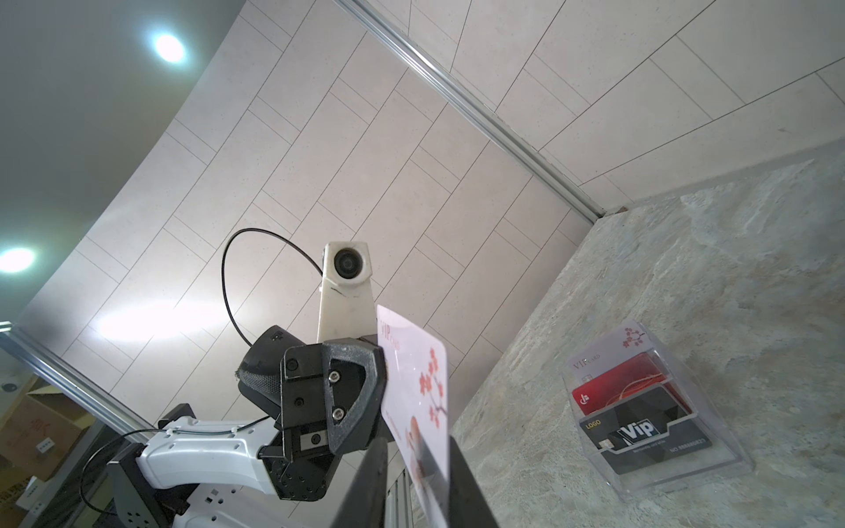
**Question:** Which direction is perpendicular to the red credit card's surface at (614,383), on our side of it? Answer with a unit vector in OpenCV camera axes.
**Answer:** (-0.84, -0.35, -0.41)

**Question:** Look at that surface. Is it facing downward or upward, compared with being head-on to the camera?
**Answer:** Up

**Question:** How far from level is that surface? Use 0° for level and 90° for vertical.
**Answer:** 26°

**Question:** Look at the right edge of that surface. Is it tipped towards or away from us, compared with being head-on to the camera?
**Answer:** Towards

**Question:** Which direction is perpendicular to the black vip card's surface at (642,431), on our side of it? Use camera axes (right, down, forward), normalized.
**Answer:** (-0.61, 0.11, -0.79)

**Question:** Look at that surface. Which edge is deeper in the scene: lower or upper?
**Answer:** Lower

